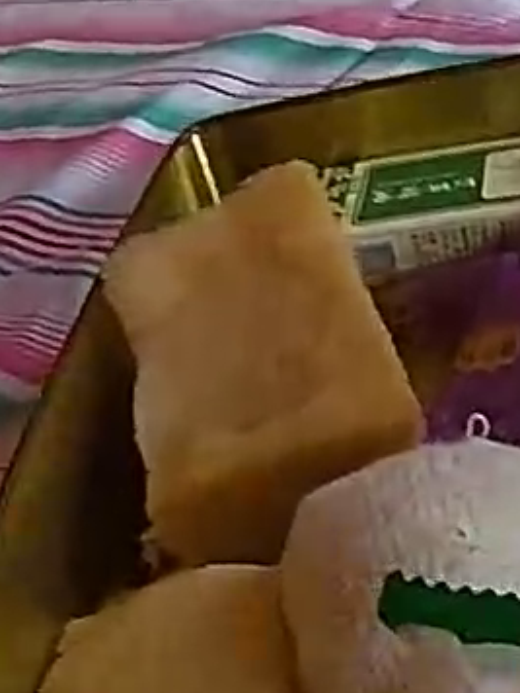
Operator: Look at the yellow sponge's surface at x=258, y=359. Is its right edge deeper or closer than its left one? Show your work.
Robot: Normal (right, down, forward): (-0.36, -0.61, -0.70)
Result: Closer
